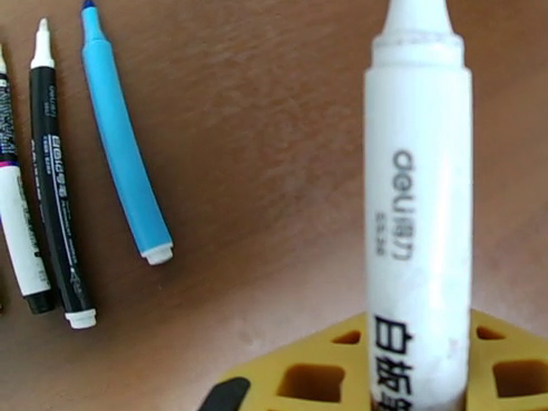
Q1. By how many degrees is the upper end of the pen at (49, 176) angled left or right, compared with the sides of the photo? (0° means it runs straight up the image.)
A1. left by 7 degrees

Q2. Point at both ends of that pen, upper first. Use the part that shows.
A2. (45, 19) and (83, 328)

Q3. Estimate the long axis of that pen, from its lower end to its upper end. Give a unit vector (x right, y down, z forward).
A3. x=-0.22, y=-0.98, z=0.04

